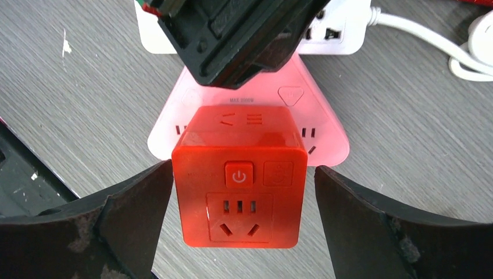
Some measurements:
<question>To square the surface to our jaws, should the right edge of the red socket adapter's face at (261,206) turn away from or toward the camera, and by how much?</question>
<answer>Turn it away from the camera by 2°.</answer>
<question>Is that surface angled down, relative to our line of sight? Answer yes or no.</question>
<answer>Yes.</answer>
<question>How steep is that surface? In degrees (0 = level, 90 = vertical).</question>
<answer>13°.</answer>
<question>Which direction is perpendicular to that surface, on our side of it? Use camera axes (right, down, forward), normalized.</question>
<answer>x=-0.04, y=0.34, z=-0.94</answer>
